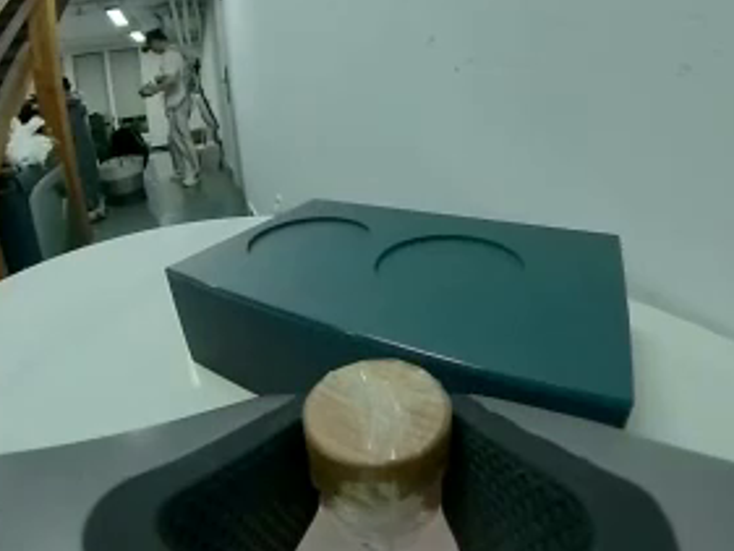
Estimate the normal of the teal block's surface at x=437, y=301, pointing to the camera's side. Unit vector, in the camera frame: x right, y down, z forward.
x=-0.05, y=-0.87, z=-0.49
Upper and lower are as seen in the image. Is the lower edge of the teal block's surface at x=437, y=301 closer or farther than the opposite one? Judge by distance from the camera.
Closer
